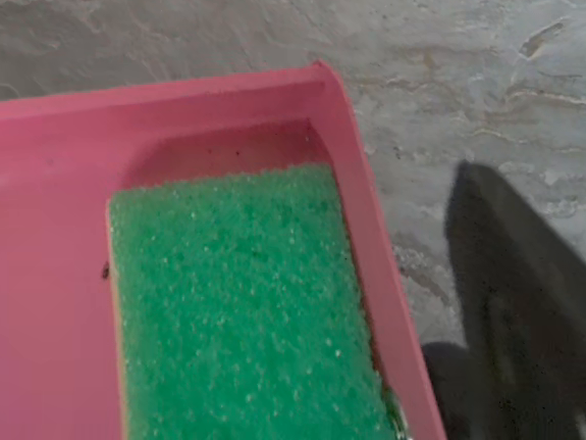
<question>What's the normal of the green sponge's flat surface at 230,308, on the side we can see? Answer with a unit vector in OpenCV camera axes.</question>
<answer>x=0.03, y=-0.25, z=-0.97</answer>
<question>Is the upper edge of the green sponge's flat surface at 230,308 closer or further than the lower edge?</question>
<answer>Further.</answer>
